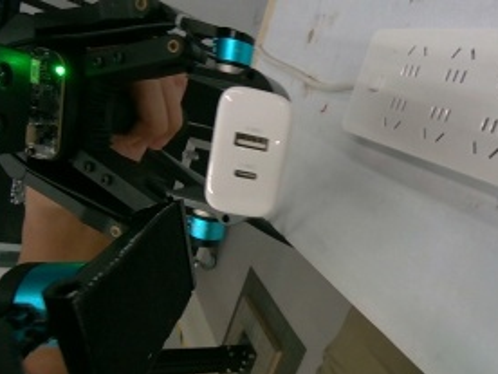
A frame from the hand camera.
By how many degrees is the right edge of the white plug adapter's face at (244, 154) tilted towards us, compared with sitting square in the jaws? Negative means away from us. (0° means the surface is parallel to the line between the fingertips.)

-6

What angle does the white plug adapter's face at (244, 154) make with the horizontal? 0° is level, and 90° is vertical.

64 deg

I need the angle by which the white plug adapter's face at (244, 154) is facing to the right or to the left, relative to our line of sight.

left by 5 deg

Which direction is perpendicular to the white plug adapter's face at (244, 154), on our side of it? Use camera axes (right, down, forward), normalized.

[-0.08, 0.16, -0.98]

